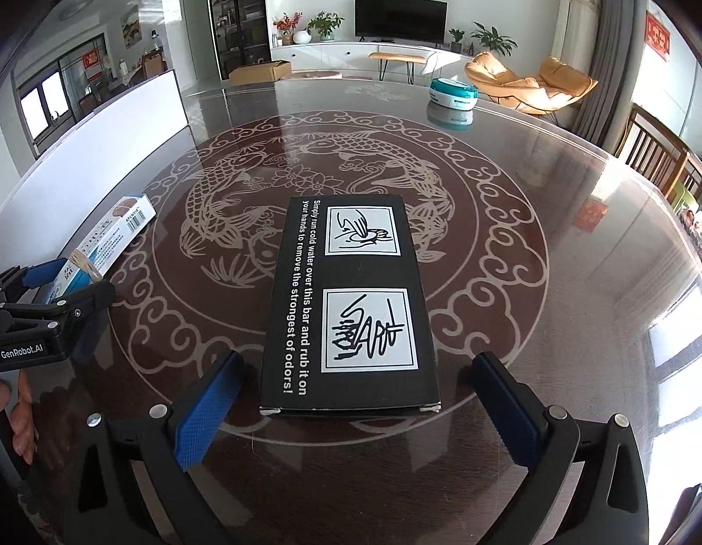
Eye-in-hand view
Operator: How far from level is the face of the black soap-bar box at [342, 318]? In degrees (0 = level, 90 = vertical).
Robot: 1 degree
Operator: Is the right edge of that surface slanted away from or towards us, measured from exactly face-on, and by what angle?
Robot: 2 degrees towards us
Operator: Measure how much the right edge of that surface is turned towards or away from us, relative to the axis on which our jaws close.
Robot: 0 degrees
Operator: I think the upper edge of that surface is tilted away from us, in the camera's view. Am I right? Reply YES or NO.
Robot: YES
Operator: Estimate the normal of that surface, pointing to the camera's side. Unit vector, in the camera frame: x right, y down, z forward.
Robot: x=-0.01, y=-0.60, z=-0.80
